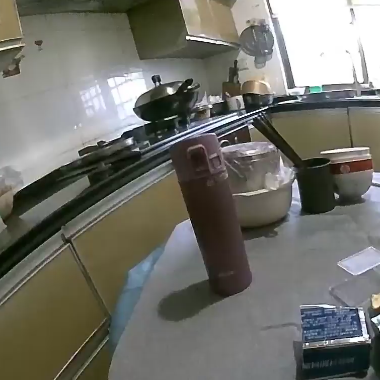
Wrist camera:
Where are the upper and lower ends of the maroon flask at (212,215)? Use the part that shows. (190,137) and (235,293)
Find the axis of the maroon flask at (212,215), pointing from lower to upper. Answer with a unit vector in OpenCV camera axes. x=-0.29, y=-0.92, z=-0.28
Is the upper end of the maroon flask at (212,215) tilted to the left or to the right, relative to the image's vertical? left
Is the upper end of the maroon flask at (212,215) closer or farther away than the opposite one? closer
